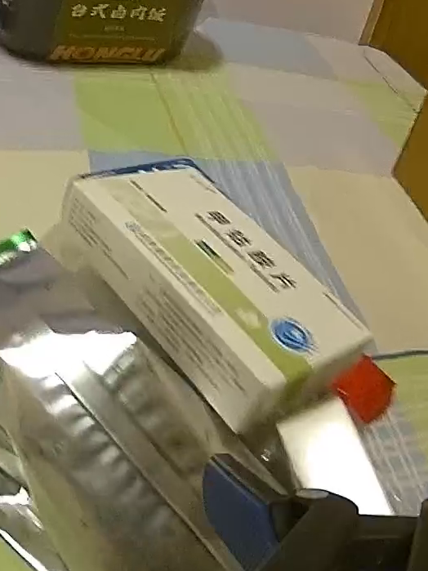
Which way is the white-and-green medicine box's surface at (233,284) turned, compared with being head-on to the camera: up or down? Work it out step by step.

Normal (right, down, forward): [0.36, -0.75, -0.56]
Result: up

